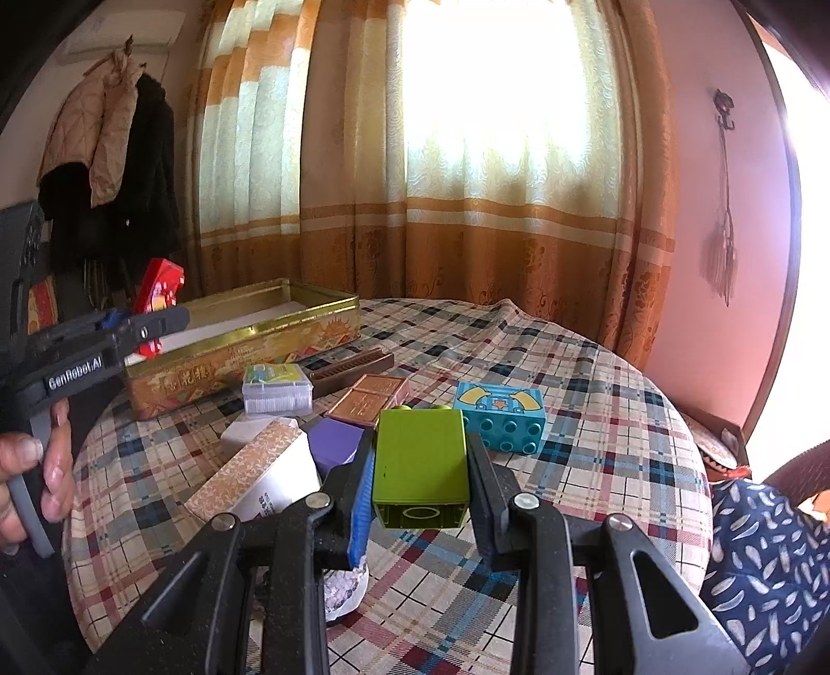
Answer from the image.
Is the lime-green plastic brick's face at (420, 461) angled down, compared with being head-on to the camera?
No.
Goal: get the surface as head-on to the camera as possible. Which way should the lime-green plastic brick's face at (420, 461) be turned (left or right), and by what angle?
Turn it right by 1°.
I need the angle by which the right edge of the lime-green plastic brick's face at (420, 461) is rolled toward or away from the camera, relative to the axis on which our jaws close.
Toward by 1°.
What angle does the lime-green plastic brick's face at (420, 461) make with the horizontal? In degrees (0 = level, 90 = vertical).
18°.
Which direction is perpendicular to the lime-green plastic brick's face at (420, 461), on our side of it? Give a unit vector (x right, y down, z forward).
x=-0.02, y=-0.78, z=-0.62
